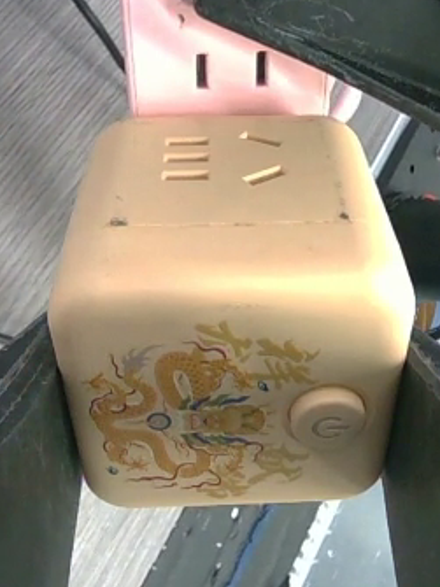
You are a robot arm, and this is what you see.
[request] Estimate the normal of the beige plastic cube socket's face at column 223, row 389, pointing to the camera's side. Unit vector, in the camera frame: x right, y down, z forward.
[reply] [0.02, 0.60, -0.80]
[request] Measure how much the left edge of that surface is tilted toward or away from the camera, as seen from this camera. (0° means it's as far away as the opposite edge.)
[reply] 2° toward
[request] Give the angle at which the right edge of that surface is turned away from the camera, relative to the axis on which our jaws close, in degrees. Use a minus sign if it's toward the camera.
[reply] 2
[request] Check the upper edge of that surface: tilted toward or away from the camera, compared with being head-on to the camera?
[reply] toward
